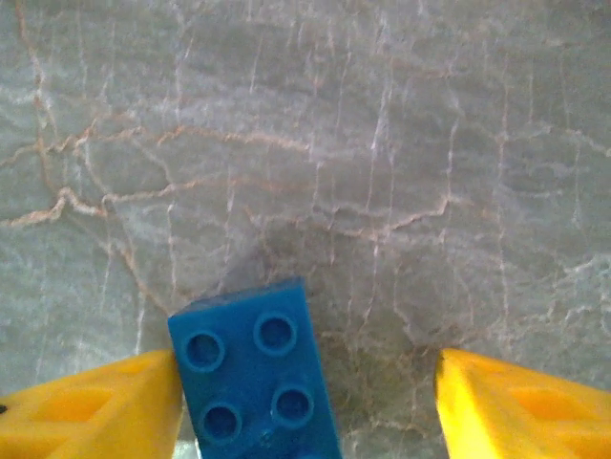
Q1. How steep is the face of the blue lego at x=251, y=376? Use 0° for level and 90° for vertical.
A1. 2°.

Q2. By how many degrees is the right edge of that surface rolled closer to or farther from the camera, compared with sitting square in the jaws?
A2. Farther from the camera by 1°.

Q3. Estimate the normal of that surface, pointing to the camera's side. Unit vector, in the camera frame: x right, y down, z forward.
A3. x=0.00, y=0.04, z=-1.00

